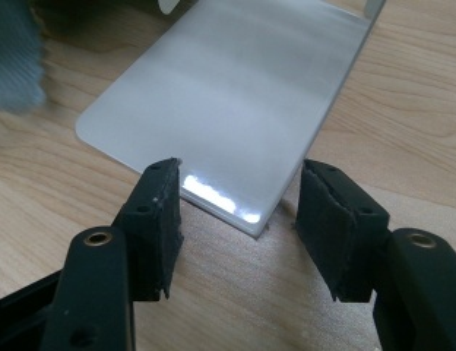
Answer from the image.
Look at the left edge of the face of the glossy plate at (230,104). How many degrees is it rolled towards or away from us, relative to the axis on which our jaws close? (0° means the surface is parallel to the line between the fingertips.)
away by 1°

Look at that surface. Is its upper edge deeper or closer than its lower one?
deeper

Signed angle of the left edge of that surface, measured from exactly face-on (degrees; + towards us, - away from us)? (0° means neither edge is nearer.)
3

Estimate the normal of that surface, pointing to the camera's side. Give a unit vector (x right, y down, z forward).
x=0.03, y=-0.49, z=-0.87

